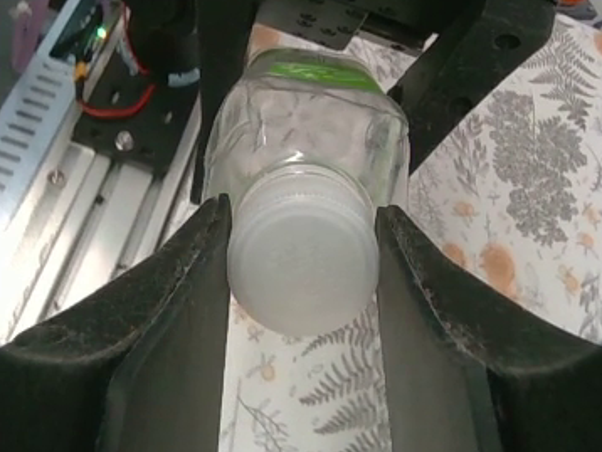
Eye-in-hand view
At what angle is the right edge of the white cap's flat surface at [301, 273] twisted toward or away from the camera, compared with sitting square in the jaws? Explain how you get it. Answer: Normal (right, down, forward): (0.04, 0.34, -0.94)
Line between the fingertips: (1.00, 0.01, -0.02)
Result: away from the camera by 4°
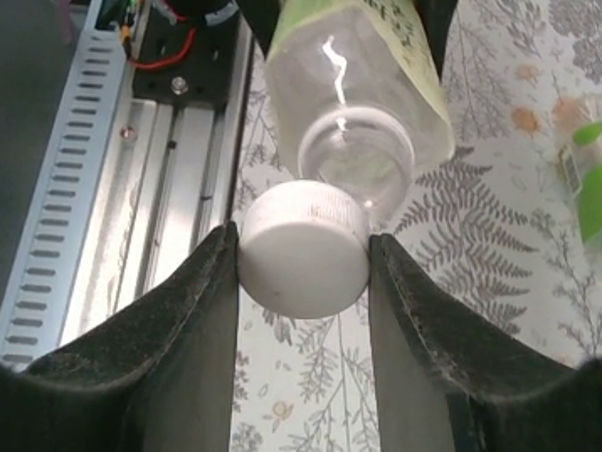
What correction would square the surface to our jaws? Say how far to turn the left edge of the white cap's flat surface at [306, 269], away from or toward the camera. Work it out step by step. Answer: Normal (right, down, forward): (-0.02, 0.55, -0.83)
Line between the fingertips: (1.00, 0.01, -0.02)
Result: 0°
